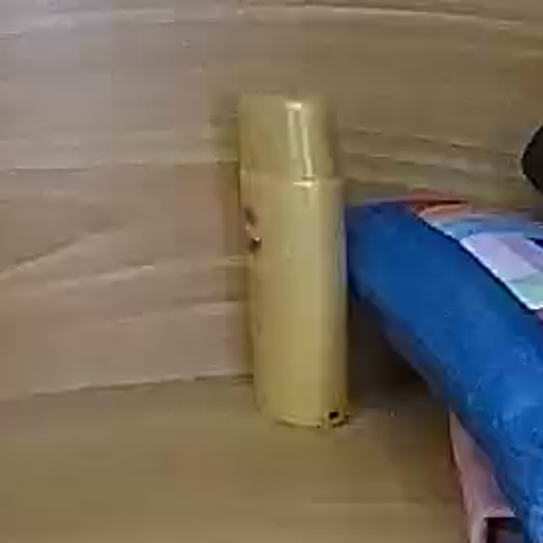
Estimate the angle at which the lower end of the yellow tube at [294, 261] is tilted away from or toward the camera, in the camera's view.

15° away from the camera.

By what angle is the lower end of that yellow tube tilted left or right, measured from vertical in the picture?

4° right.

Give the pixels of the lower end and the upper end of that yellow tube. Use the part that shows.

[304, 429] and [279, 95]

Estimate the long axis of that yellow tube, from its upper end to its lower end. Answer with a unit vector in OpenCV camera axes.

(0.04, 0.97, 0.26)

